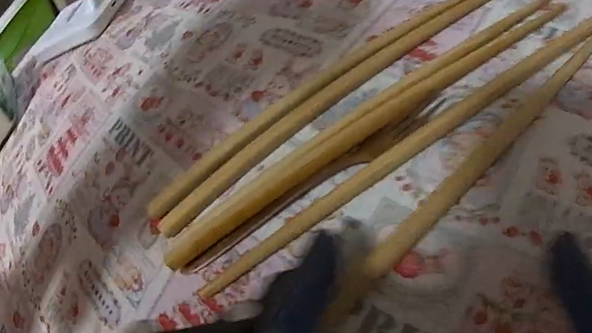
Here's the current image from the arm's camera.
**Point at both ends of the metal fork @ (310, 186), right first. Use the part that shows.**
(443, 101) and (182, 273)

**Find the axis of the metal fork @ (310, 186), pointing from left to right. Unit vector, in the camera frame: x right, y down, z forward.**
[0.85, -0.53, 0.00]

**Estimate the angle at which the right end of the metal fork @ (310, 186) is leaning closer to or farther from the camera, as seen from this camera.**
1 deg farther.

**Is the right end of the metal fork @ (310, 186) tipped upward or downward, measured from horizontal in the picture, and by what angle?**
33 deg up.

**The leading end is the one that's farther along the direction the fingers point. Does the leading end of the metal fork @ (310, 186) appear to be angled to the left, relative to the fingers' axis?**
Nope.

